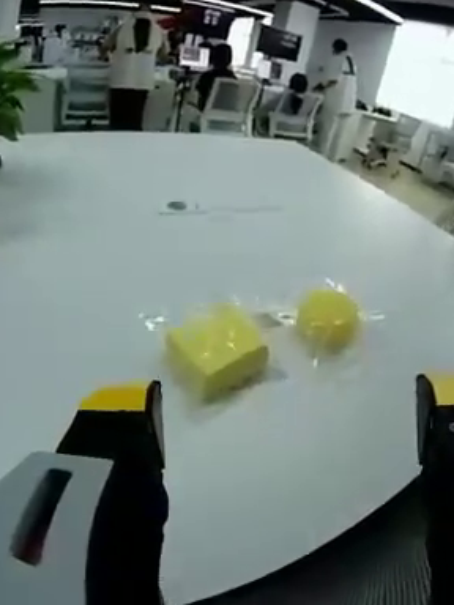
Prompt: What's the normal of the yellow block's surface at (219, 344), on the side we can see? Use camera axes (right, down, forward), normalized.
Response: x=0.12, y=-0.75, z=-0.64

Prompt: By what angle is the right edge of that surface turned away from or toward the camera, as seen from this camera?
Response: Away from the camera by 8°.

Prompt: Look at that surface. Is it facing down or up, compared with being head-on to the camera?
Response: Up.

